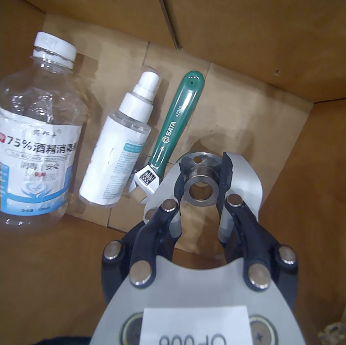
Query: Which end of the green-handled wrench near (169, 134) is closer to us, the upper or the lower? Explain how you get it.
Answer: Ends: upper (198, 71); lower (143, 194)
Axis, lower to upper (right, down, forward): x=0.39, y=-0.84, z=-0.38
Result: upper
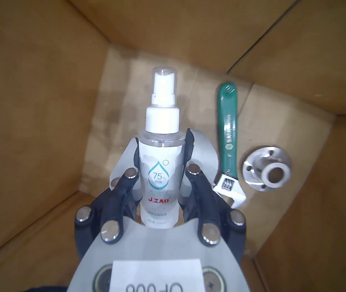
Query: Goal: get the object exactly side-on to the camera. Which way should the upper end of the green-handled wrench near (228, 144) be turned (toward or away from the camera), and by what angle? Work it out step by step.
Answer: Ends: upper (225, 83); lower (228, 207)
Axis, lower to upper (right, down, forward): x=-0.10, y=-0.97, z=-0.21
Result: turn it away from the camera by 15°
